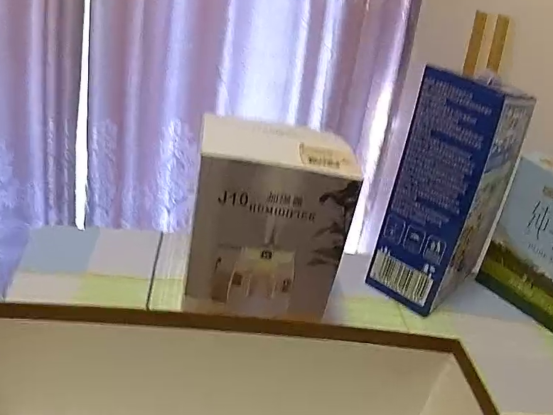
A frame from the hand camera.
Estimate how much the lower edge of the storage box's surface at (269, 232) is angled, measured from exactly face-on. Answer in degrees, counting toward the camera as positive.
-27
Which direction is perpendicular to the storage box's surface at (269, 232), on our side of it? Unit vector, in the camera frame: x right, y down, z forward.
x=0.10, y=0.40, z=-0.91
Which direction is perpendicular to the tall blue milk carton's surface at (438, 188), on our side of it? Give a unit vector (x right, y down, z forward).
x=-0.55, y=0.23, z=-0.80
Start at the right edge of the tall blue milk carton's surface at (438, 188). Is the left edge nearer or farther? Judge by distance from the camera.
Farther.
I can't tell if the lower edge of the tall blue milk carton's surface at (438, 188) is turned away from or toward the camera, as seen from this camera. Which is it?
Away.
